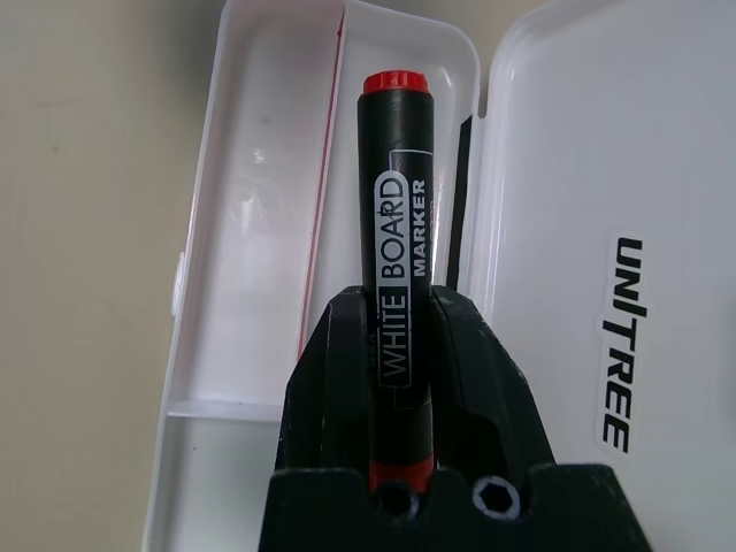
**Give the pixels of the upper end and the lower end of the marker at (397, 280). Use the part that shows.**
(393, 70) and (401, 492)

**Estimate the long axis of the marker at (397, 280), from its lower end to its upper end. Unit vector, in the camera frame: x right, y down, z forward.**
[-0.03, -1.00, -0.10]

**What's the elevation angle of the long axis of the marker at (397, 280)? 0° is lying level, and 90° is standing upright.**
9°

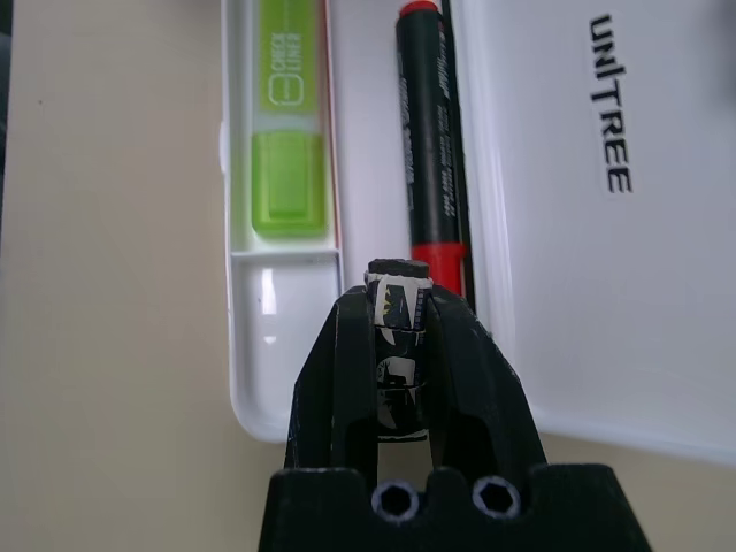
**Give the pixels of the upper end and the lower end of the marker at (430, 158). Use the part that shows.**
(418, 1) and (440, 295)

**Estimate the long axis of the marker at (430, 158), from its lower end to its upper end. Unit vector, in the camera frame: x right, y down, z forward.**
[-0.05, -0.99, 0.09]

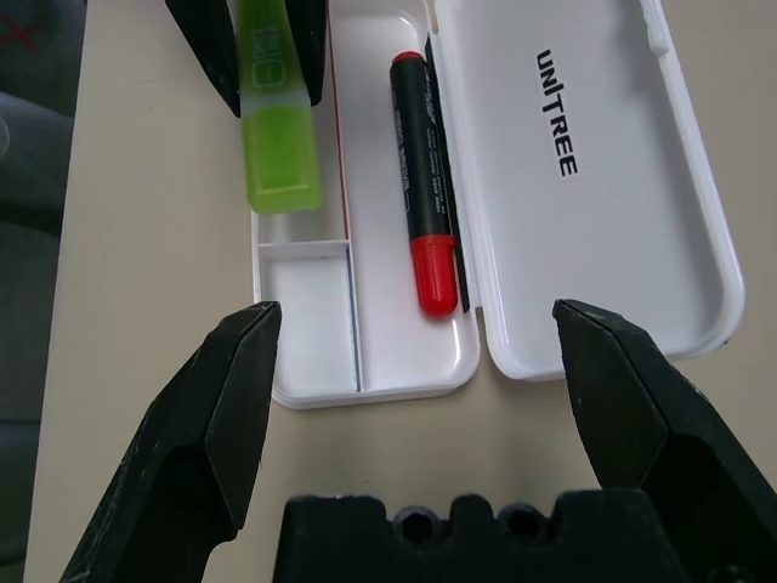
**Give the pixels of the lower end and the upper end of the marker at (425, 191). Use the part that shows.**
(442, 318) and (405, 52)

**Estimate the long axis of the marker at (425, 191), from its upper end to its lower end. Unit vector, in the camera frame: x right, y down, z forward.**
[0.11, 0.97, -0.23]

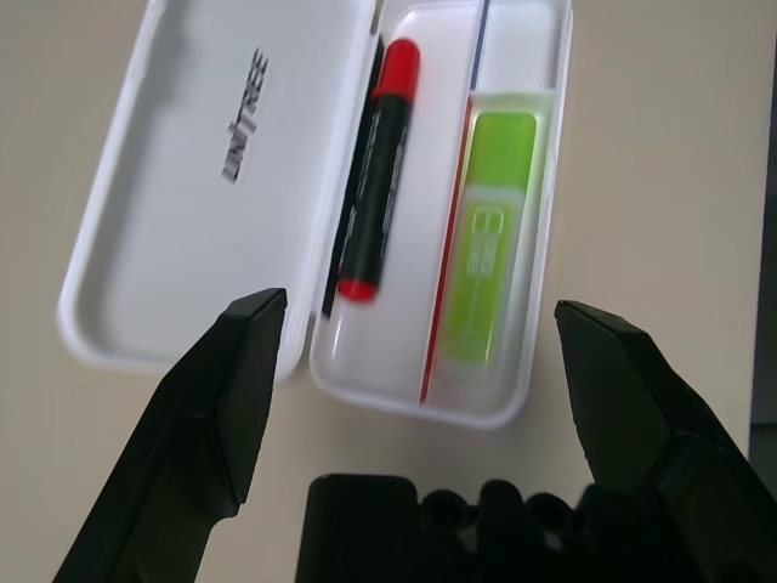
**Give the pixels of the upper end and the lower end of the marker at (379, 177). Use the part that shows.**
(406, 39) and (355, 301)

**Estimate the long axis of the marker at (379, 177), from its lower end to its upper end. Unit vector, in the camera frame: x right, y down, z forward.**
[0.17, -0.97, 0.19]

